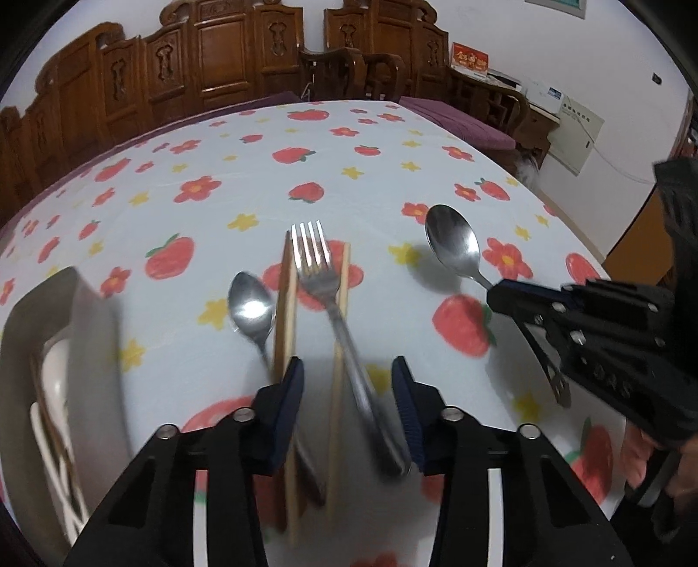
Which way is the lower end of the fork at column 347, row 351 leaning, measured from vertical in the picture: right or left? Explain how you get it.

Ends: lower column 398, row 478; upper column 300, row 222
Result: right

